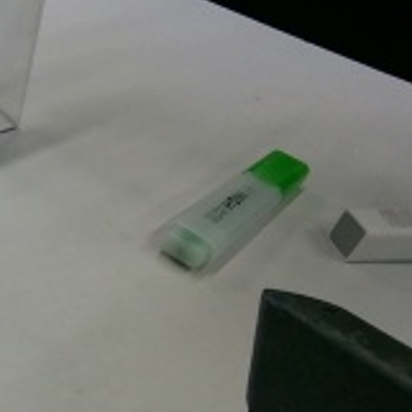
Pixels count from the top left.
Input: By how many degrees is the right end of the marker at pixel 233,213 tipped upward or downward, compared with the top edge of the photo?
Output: 39° up
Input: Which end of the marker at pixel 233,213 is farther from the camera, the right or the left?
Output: right
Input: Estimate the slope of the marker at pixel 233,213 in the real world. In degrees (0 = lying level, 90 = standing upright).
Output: 1°
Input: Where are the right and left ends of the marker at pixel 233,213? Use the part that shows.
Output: 300,159 and 173,261
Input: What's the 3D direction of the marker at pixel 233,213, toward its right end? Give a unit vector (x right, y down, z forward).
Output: [0.45, -0.35, 0.82]
